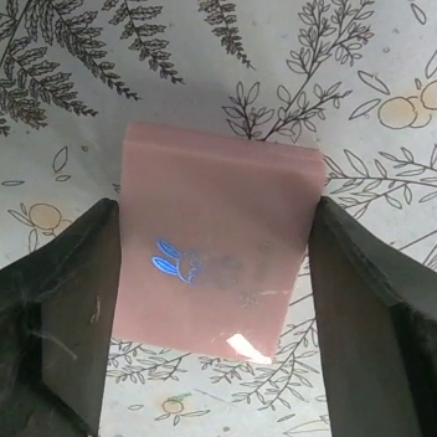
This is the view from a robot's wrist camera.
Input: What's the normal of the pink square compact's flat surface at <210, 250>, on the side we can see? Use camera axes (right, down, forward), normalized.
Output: x=-0.10, y=0.52, z=-0.85
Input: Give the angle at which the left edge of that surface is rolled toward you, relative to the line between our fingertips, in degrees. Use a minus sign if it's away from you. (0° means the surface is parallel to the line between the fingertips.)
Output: -6
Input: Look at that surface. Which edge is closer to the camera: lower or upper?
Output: Upper
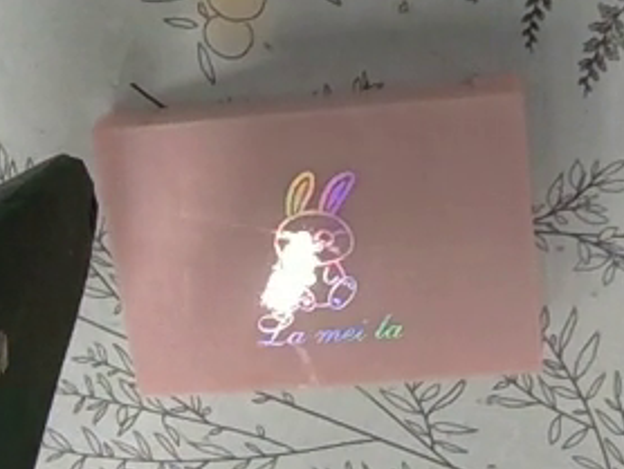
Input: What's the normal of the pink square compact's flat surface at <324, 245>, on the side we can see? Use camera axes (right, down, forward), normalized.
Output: x=-0.10, y=0.39, z=-0.92
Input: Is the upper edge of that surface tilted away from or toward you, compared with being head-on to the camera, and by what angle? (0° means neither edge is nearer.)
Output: 24° toward
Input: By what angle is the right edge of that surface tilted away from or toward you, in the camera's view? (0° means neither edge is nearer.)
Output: 6° toward
